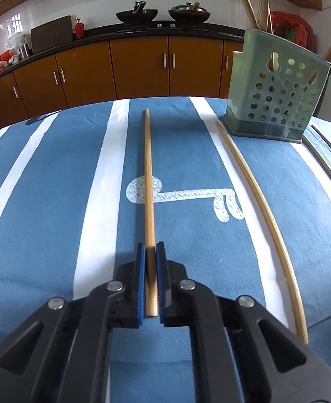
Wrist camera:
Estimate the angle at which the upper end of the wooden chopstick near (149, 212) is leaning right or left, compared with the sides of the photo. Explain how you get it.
Ends: upper (147, 108); lower (152, 316)
Result: 2 degrees left.

